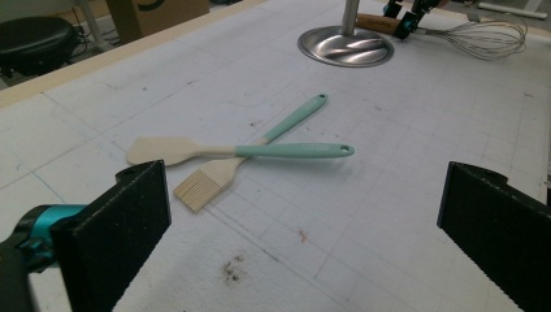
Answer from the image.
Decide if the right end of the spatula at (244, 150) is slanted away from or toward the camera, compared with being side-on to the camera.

Toward.

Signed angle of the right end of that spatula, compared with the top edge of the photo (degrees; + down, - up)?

1

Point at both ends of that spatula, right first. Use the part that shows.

(354, 151) and (126, 149)

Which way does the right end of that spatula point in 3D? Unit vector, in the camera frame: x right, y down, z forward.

(0.98, 0.01, -0.17)

